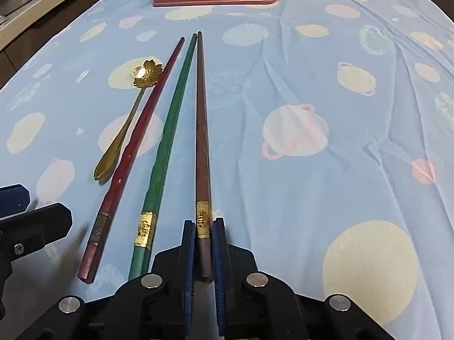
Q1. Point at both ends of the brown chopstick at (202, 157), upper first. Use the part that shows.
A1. (199, 32) and (205, 282)

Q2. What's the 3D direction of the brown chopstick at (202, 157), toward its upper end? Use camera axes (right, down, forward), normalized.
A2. [-0.07, -0.79, 0.60]

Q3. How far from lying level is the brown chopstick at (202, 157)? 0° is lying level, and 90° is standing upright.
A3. 2 degrees

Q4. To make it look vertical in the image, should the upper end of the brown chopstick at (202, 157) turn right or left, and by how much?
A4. turn it right by 1 degree

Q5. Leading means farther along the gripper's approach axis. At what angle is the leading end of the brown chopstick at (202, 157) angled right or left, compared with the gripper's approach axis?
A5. left by 2 degrees

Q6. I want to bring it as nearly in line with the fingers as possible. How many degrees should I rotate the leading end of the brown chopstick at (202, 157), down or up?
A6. turn it down by 36 degrees

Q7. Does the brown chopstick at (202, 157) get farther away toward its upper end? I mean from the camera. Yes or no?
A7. yes

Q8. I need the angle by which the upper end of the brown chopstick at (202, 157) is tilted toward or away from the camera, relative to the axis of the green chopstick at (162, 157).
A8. away from the camera by 3 degrees

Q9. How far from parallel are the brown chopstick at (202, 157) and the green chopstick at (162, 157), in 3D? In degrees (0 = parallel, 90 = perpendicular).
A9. 7 degrees

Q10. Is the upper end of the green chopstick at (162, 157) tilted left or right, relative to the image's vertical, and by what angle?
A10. right by 13 degrees

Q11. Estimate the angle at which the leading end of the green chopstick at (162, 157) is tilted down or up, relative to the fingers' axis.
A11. up by 39 degrees

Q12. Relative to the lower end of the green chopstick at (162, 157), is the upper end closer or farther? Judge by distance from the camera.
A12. farther

